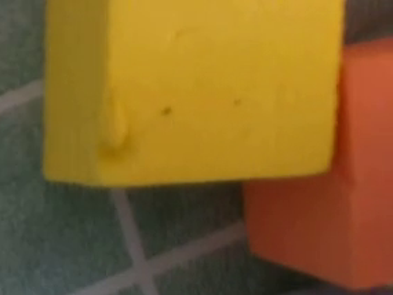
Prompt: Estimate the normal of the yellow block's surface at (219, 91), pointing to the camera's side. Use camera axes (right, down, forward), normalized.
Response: x=0.38, y=0.04, z=-0.93

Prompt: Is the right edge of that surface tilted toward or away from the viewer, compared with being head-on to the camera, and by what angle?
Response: away from the viewer by 23 degrees

